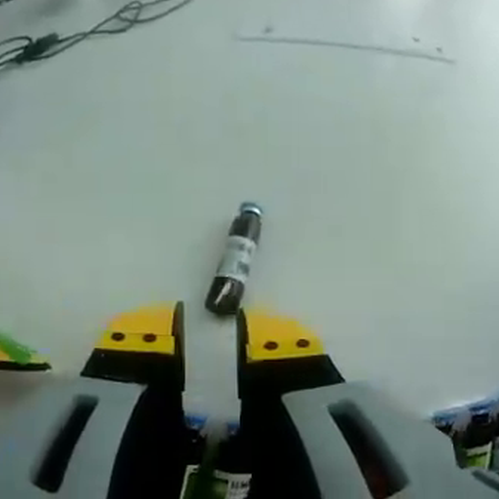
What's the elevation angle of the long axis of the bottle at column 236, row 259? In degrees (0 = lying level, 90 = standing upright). 1°.
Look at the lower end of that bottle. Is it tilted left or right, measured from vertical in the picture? Left.
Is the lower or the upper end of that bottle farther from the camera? Upper.
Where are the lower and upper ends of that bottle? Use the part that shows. column 218, row 315 and column 254, row 203
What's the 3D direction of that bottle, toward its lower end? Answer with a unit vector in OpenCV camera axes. [-0.25, 0.87, -0.42]
